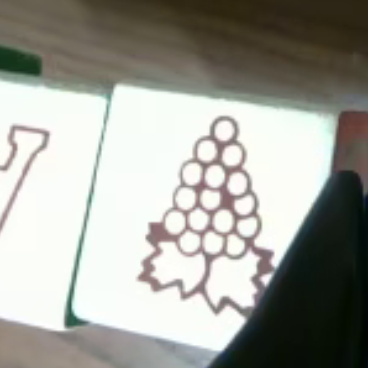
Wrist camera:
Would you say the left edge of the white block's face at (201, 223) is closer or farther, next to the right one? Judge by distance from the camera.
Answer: farther
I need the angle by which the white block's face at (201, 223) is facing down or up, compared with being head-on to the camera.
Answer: 5 degrees down
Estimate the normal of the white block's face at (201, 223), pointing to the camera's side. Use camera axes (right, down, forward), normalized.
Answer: (-0.40, 0.04, -0.91)
